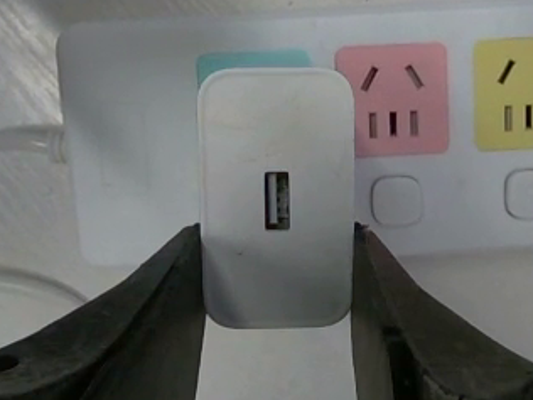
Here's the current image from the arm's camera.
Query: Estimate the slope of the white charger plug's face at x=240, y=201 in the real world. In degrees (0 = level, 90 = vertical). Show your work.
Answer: Normal (right, down, forward): x=-0.02, y=0.20, z=-0.98
Up: x=-0.06, y=0.21, z=-0.98
Result: 2 deg
